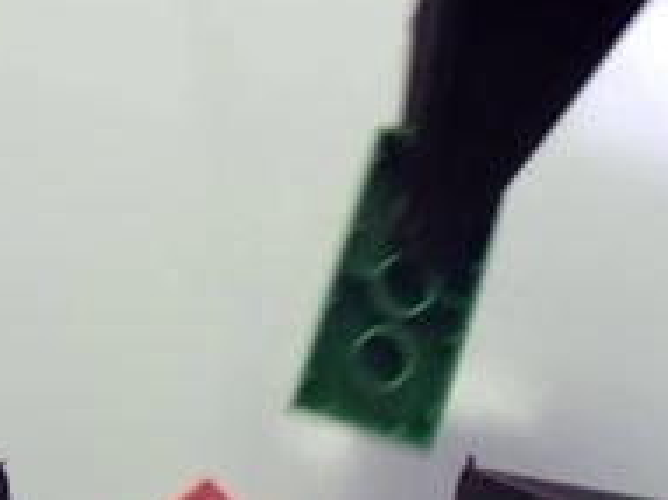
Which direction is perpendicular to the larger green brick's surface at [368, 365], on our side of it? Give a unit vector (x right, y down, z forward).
x=0.08, y=-0.04, z=-1.00

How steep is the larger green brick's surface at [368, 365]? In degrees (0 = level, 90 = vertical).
39°

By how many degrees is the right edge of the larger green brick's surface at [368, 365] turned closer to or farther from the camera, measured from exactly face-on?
7° farther

